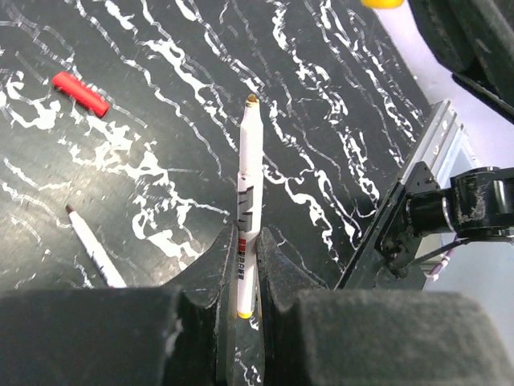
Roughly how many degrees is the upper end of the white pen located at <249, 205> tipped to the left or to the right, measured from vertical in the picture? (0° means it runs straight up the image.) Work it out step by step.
Ends: upper <254, 94>; lower <245, 318>
Result: 2 degrees to the right
